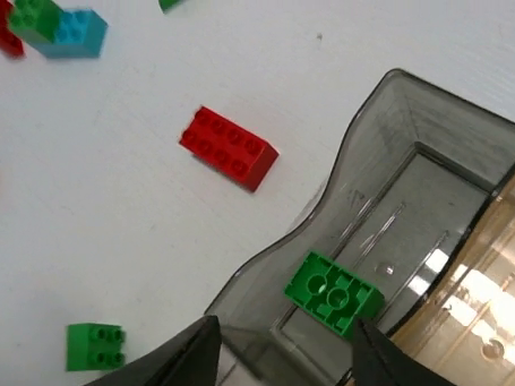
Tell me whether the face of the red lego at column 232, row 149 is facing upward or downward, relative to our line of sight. Up
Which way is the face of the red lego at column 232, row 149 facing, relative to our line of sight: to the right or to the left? Left
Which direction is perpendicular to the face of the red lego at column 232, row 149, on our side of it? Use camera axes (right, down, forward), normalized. x=-0.44, y=-0.26, z=-0.86
